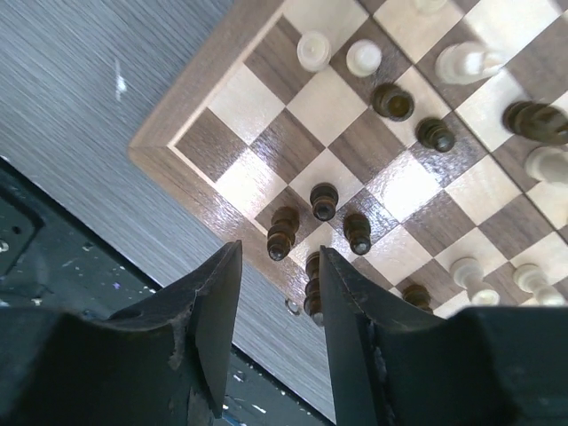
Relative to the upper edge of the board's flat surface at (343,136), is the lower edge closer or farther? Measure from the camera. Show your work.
Normal (right, down, forward): (-0.11, 0.38, -0.92)
Result: farther
